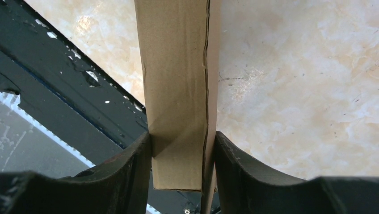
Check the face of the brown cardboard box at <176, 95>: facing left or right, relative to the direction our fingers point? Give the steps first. Normal (right, down, forward): (-0.12, 0.35, -0.93)
Fingers: (0.00, -0.76, 0.65)
Result: left
